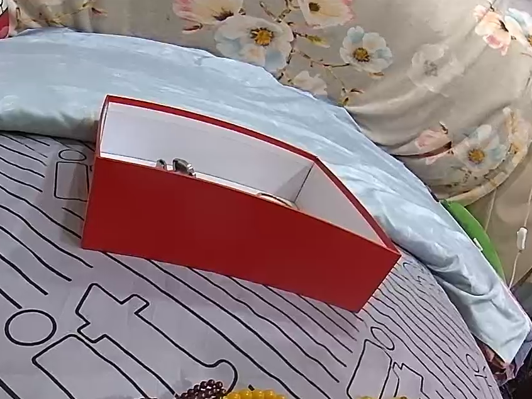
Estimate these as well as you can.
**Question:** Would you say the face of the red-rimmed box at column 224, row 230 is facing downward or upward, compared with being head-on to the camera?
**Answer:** down

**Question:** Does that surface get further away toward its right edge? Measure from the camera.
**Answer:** yes

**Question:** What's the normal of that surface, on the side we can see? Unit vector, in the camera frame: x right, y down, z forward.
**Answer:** (0.24, 0.49, -0.84)

